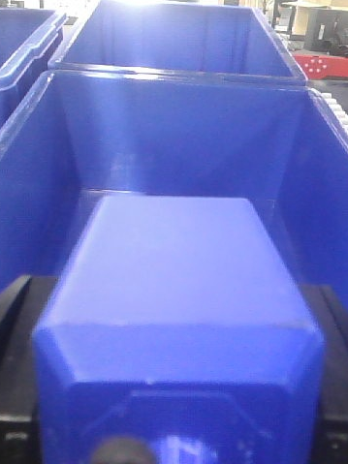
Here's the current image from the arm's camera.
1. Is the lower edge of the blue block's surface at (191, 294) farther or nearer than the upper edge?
nearer
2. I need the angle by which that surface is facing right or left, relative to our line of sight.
4° right
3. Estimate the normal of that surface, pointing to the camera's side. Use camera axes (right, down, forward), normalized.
x=0.02, y=-0.89, z=-0.45
